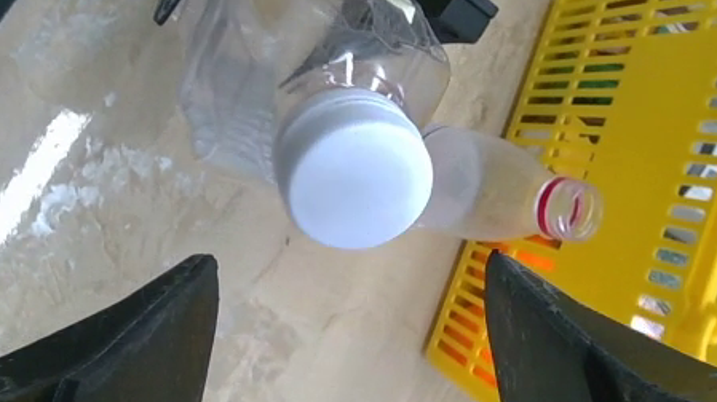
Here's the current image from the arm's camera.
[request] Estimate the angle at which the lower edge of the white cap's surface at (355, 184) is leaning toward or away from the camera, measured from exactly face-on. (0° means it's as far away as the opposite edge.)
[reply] Away from the camera by 27°.
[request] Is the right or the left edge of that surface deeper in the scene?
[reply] The right edge.
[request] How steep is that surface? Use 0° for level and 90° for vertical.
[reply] 29°.
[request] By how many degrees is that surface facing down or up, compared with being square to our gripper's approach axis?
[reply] Up by 22°.
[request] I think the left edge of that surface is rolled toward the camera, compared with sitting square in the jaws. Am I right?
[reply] Yes.
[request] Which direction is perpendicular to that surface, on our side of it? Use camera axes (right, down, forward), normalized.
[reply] x=0.18, y=0.48, z=-0.86
